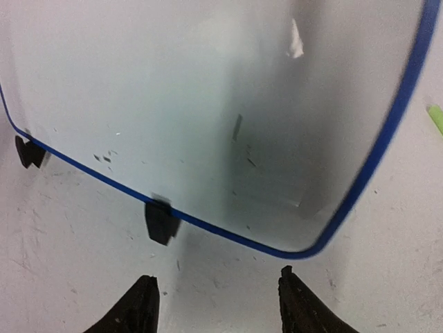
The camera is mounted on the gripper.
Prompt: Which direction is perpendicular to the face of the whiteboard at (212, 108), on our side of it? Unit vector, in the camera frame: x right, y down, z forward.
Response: x=-0.38, y=0.55, z=-0.74

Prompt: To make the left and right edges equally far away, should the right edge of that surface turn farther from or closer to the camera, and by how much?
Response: Turn it 26 deg farther from the camera.

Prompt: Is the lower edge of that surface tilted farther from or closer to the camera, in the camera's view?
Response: Farther from the camera.

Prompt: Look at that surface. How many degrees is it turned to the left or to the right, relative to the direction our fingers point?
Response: 24 deg to the left.

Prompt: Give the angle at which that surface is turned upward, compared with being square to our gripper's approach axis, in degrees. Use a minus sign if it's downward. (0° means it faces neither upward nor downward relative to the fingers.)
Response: -11

